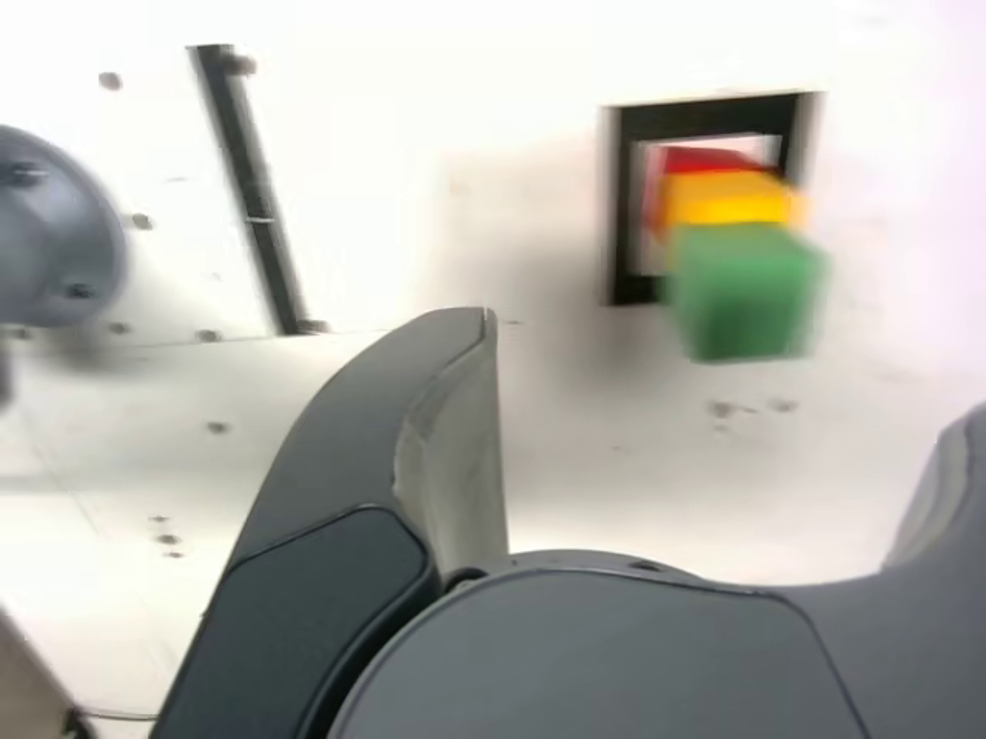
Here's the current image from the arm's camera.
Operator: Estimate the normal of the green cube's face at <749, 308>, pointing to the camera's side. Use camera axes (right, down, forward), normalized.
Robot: x=-0.01, y=0.49, z=-0.87
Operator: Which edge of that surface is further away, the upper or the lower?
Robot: lower
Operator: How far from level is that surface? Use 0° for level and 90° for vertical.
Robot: 3 deg
